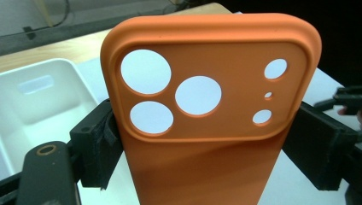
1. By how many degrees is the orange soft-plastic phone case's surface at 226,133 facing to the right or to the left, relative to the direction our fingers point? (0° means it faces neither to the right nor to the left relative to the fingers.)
0°.
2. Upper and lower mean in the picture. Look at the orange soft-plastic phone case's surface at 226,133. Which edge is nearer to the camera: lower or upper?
Upper.
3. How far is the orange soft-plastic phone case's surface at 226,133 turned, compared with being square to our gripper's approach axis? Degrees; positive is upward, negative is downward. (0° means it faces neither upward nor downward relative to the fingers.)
-14
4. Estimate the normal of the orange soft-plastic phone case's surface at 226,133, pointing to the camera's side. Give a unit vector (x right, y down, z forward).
(0.00, 0.52, -0.86)
